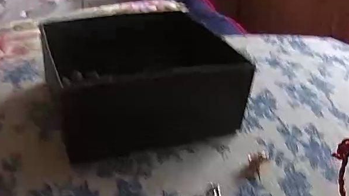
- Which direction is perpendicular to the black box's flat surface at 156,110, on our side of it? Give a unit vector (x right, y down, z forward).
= (0.39, 0.50, -0.77)
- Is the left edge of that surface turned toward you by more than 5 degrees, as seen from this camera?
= Yes.
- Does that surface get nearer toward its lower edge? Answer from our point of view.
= No.
